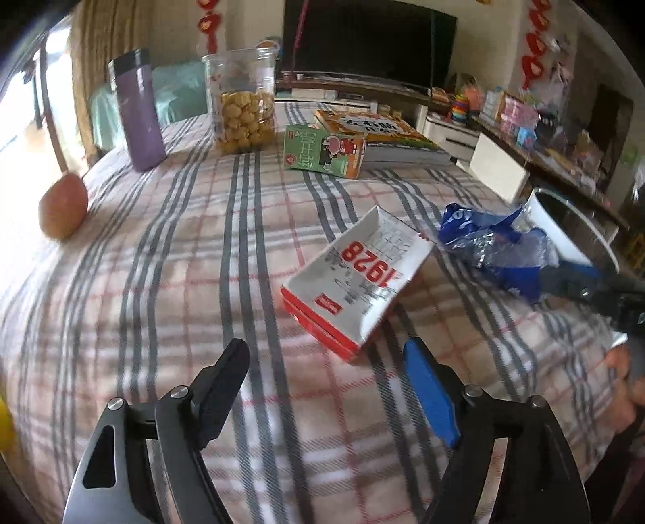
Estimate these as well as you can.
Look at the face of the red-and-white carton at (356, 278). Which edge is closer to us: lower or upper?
the lower edge
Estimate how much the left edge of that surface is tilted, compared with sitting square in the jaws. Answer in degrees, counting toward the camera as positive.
4
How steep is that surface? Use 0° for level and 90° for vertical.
9 degrees
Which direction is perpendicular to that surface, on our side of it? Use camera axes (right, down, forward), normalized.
(0.07, -0.54, -0.84)
